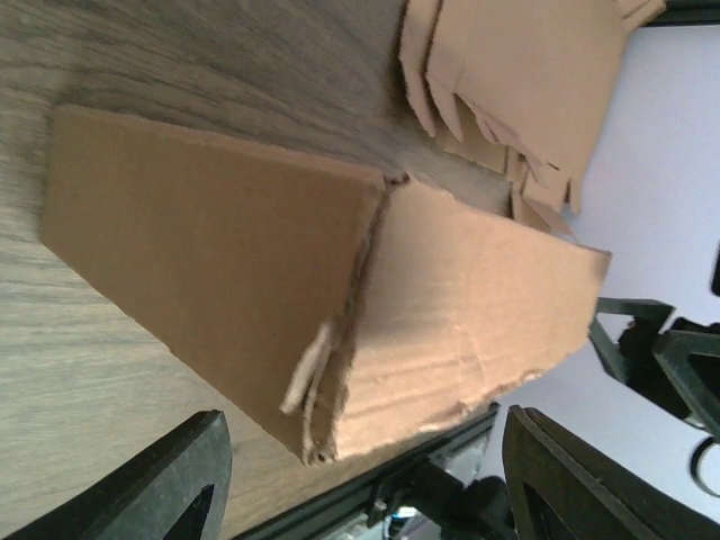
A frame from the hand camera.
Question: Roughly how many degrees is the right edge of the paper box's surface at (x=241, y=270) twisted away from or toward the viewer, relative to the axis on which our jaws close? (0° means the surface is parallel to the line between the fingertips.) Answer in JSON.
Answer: {"direction": "toward", "degrees": 38}

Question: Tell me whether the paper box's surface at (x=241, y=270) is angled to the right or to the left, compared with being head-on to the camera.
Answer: Left.

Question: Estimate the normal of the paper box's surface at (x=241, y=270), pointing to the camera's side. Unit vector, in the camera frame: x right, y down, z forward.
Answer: x=-0.63, y=0.00, z=-0.78

